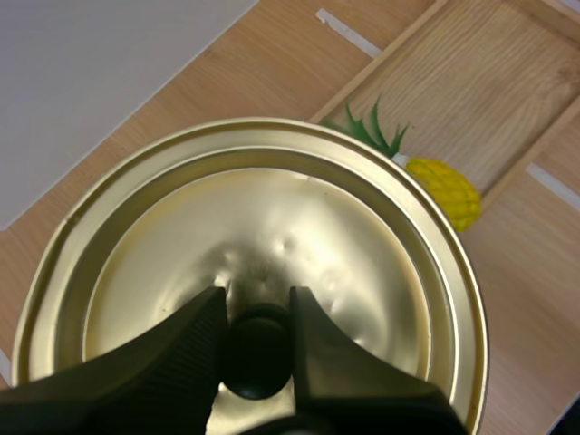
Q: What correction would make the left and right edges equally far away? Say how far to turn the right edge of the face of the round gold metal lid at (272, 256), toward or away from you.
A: turn it away from me by 4 deg
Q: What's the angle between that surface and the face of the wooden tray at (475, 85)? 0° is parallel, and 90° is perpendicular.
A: 11 deg
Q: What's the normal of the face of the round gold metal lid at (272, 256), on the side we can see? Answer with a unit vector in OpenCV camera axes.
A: x=-0.03, y=-0.05, z=-1.00
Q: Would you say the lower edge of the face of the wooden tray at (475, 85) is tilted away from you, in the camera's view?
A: no
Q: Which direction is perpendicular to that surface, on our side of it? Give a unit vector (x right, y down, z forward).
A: x=-0.10, y=-0.22, z=-0.97
